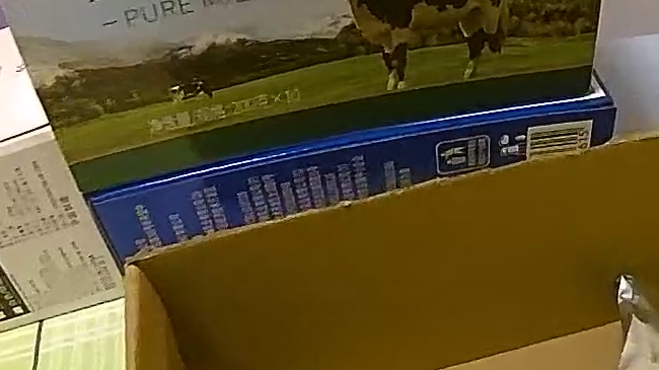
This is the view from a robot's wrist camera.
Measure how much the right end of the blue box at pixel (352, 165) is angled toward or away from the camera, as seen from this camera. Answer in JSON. {"direction": "none", "degrees": 0}
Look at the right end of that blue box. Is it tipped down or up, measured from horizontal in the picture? up
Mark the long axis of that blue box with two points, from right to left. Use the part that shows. (617, 117) and (92, 229)
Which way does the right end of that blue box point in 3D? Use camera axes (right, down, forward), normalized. [0.98, -0.21, -0.03]
